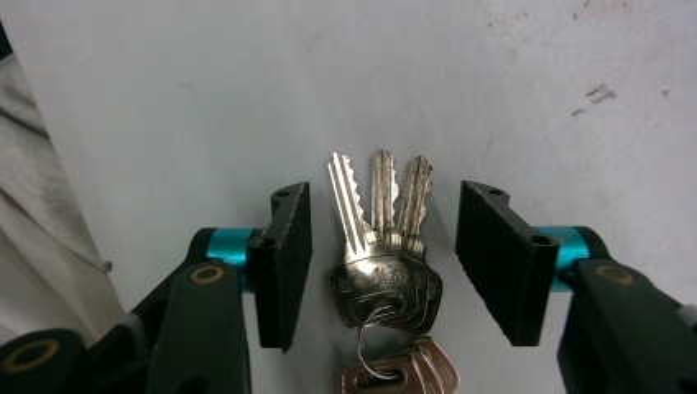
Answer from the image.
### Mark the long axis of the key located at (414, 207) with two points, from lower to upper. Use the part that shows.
(406, 258) and (421, 156)

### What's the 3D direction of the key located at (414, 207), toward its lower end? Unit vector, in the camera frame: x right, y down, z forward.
(-0.18, 0.97, -0.18)

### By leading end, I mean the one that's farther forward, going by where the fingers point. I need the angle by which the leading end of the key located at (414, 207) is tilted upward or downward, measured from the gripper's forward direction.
Up by 62°.

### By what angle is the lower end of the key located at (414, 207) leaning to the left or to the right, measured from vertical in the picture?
Left by 8°.

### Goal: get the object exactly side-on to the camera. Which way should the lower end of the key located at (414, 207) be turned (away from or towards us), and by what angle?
Turn it away from us by 11°.

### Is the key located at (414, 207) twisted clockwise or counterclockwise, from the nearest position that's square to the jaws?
CW.

